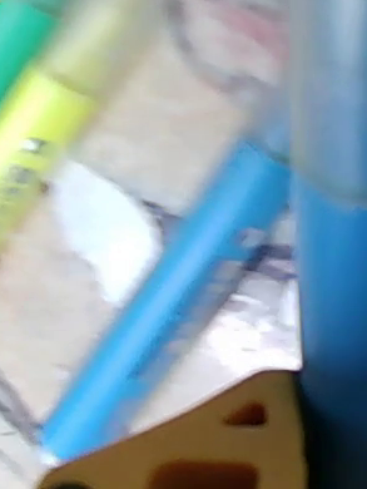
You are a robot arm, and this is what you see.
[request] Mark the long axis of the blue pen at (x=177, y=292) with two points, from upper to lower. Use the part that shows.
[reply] (x=301, y=111) and (x=57, y=465)
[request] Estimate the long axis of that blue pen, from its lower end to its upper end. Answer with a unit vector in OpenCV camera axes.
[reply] x=0.49, y=-0.73, z=-0.47
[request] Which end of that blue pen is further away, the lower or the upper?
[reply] lower
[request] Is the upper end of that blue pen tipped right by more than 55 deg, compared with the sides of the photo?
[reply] no
